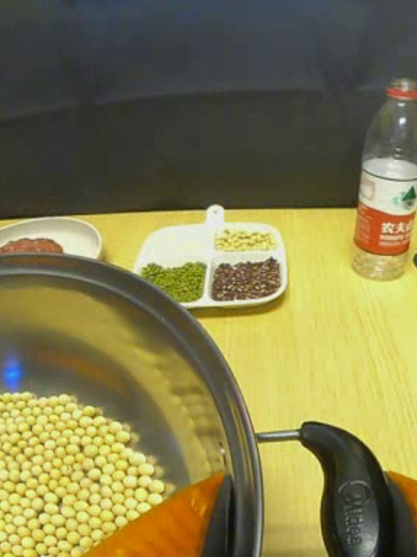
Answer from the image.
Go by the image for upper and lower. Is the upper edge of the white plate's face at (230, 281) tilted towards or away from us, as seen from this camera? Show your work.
Normal (right, down, forward): x=-0.10, y=-0.80, z=-0.60
Result: away

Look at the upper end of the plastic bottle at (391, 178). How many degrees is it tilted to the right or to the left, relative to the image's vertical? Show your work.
Ends: upper (405, 78); lower (374, 278)
Result: 9° right

